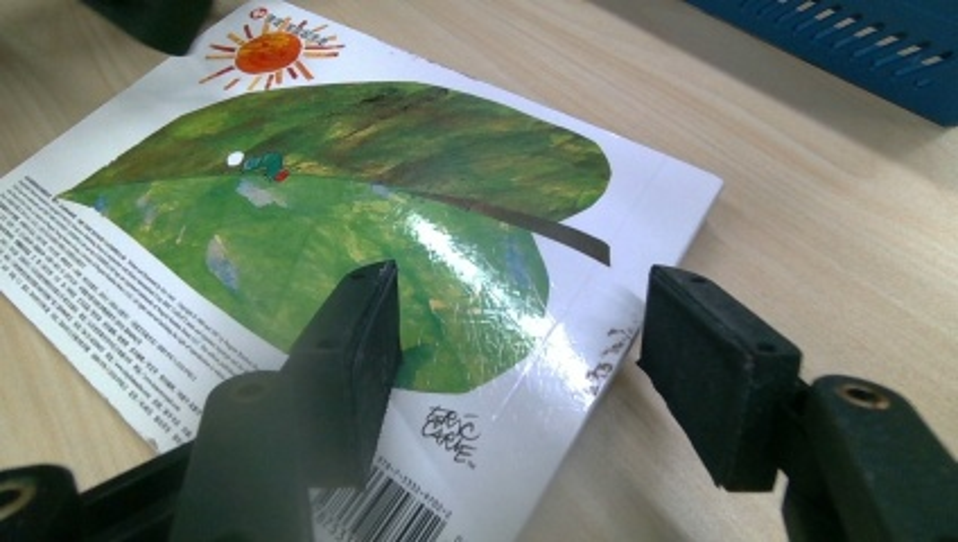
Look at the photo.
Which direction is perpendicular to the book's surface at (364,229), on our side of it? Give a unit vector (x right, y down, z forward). (-0.10, -0.51, -0.85)
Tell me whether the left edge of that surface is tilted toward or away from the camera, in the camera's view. away from the camera
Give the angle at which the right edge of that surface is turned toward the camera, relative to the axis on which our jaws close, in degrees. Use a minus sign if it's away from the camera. 6
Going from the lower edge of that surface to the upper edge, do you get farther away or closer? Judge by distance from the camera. farther away
